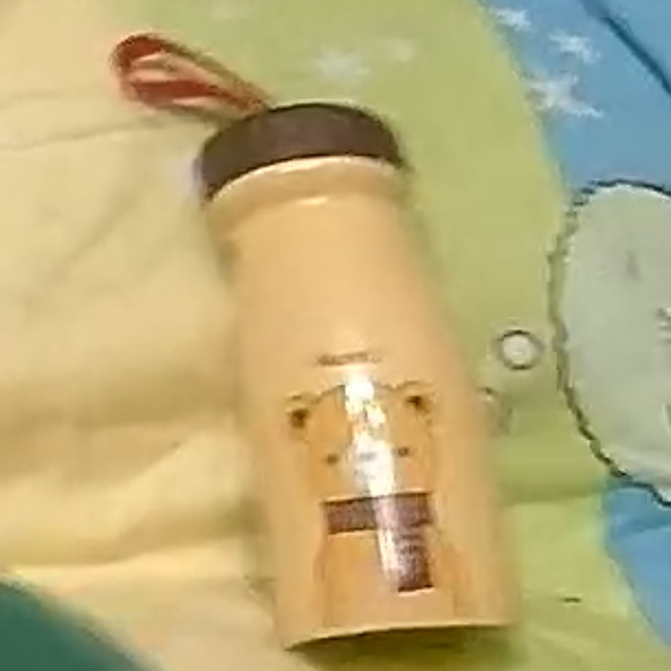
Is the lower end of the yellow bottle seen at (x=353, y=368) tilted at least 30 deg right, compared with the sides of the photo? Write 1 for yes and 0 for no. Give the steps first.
Ends: lower (x=408, y=635); upper (x=273, y=106)
Result: 0

